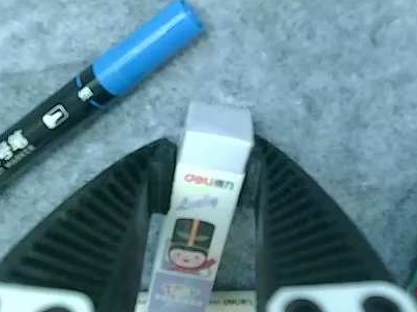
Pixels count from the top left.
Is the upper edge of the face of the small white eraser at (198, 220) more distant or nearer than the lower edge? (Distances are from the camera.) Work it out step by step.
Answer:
Normal (right, down, forward): [-0.04, 0.59, -0.81]
Result: Nearer
